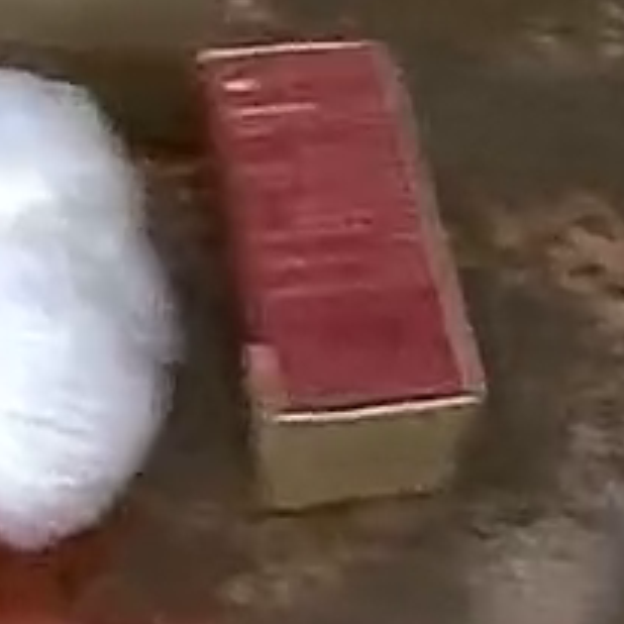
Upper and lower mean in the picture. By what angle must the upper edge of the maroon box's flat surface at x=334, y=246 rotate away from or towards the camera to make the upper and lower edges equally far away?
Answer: Turn it towards the camera by 32°.
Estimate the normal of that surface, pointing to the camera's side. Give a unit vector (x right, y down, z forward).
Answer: (0.11, -0.49, -0.86)
